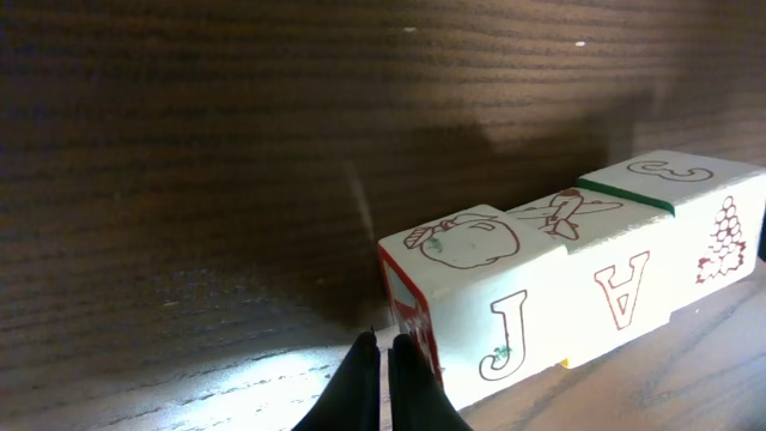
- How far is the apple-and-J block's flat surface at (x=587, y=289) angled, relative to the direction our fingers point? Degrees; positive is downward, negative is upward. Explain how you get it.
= Normal (right, down, forward): (0.32, 0.27, -0.91)
Fingers: (0.01, -0.44, 0.90)
Result: -10
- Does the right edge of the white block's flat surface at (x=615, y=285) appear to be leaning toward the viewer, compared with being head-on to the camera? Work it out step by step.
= Normal (right, down, forward): (0.32, 0.27, -0.91)
Result: No
